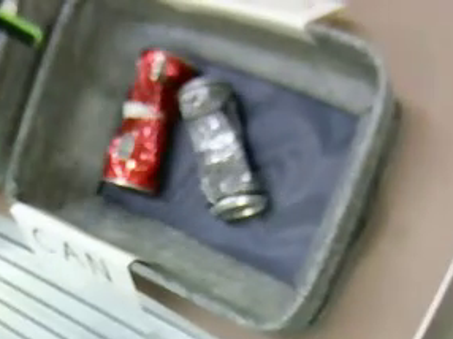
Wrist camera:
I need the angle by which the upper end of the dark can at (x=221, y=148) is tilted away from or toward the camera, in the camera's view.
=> 15 deg away.
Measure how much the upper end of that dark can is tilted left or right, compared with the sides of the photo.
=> 17 deg left.
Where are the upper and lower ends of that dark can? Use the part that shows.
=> (x=198, y=78) and (x=242, y=220)
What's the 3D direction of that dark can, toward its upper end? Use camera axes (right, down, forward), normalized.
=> x=-0.26, y=-0.94, z=0.22
